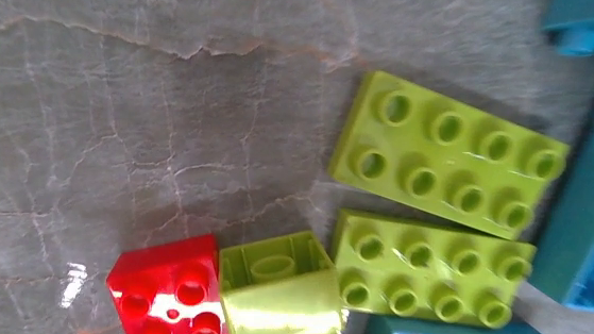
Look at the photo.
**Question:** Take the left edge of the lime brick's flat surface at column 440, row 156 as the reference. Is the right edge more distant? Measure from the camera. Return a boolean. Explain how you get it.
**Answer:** Normal (right, down, forward): [0.17, 0.19, -0.97]
Result: True

